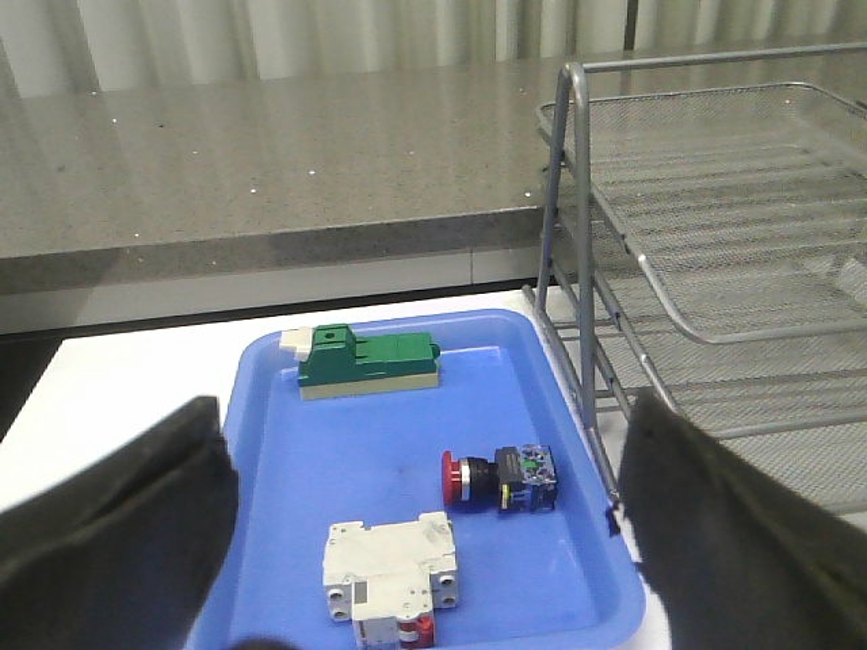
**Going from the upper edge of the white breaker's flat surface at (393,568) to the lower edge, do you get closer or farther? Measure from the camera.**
Closer

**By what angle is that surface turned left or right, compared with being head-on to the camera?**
Left by 6°

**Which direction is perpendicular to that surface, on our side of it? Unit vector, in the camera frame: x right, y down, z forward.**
(-0.04, -0.82, -0.58)

